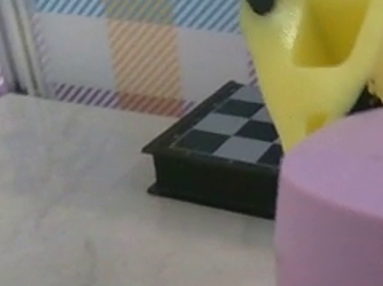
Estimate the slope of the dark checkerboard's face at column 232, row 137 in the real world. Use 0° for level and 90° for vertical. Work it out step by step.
Normal (right, down, forward): [-0.07, -0.90, -0.43]
Up: [-0.07, -0.90, -0.43]
Result: 0°
